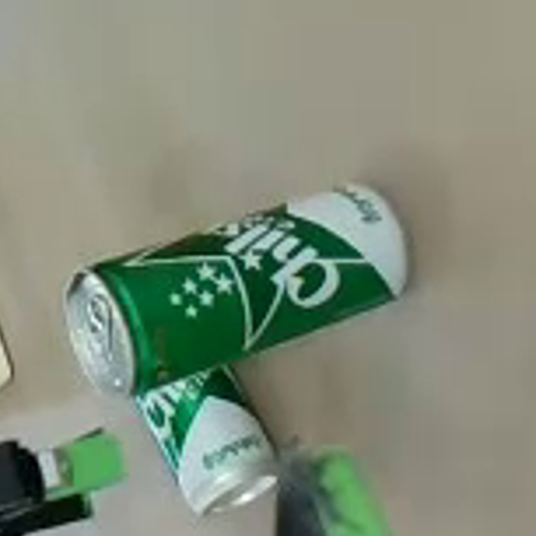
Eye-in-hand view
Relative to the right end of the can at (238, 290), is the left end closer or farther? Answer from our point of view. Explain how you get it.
Ends: left (74, 346); right (401, 231)
Axis, right to left (right, down, forward): [-0.80, 0.28, -0.53]
Result: closer

